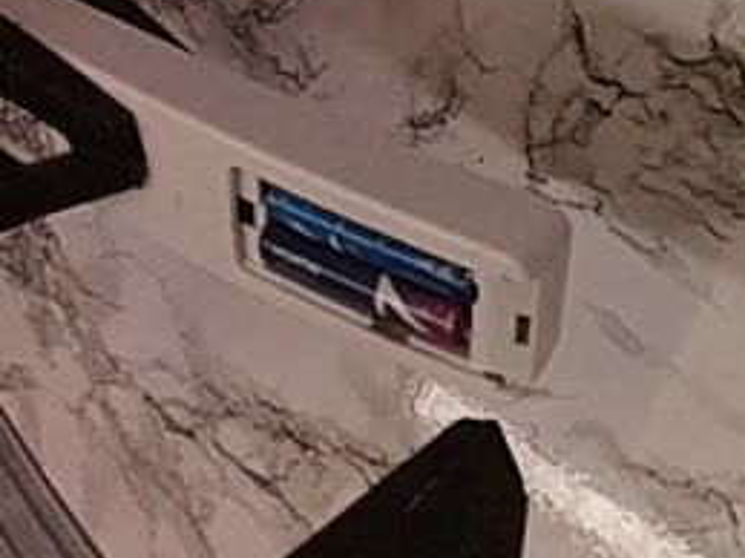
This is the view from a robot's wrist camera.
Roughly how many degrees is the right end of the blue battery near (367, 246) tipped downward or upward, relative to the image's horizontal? 24 degrees downward
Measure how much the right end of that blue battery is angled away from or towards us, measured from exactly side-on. 22 degrees towards us
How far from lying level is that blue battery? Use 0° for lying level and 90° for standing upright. 20 degrees
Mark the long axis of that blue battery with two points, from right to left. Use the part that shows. (478, 292) and (258, 195)
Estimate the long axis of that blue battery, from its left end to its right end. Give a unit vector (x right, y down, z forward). x=0.87, y=0.35, z=-0.36
